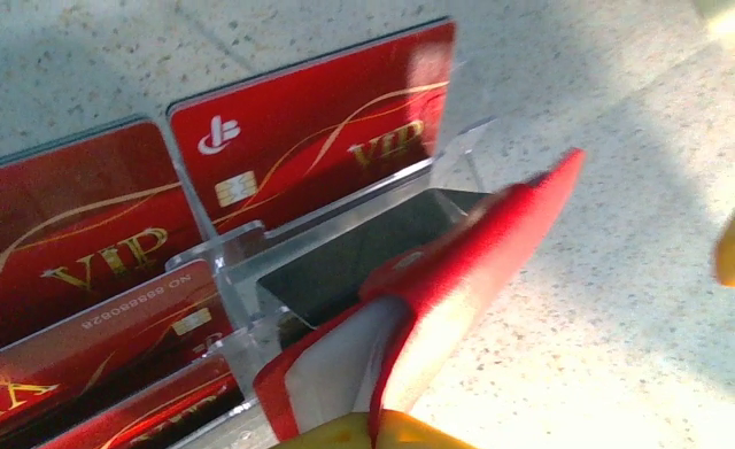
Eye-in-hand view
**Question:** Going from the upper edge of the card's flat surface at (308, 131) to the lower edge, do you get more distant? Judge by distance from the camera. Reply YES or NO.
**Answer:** YES

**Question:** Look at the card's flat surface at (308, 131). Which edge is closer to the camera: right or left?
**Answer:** Left

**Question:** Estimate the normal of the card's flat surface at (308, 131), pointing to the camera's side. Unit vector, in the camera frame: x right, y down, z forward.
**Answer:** x=0.58, y=0.60, z=-0.55

